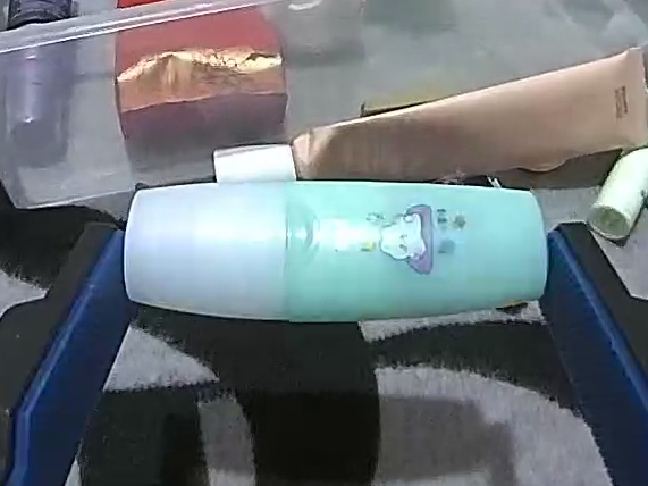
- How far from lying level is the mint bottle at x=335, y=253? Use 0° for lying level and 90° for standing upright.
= 3°
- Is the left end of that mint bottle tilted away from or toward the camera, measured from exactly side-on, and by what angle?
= Toward by 2°
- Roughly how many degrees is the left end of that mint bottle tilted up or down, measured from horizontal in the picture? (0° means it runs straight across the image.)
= Down by 1°
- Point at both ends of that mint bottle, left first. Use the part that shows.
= x=123, y=250 and x=547, y=243
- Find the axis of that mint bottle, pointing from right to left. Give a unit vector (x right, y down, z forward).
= (-1.00, 0.01, -0.02)
